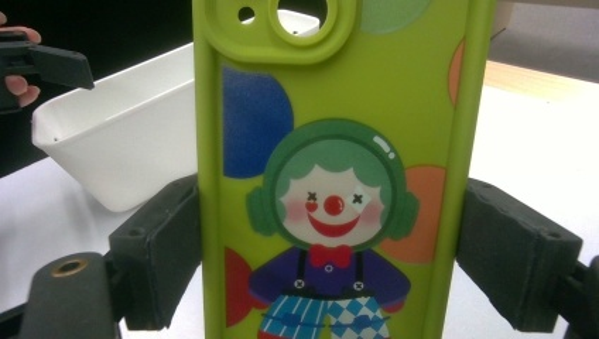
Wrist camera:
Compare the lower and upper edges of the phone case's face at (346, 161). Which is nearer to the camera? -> The upper edge.
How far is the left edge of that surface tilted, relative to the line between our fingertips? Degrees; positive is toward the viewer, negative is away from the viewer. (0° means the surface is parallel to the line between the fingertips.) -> -1
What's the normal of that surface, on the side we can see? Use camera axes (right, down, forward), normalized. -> [-0.02, 0.24, -0.97]
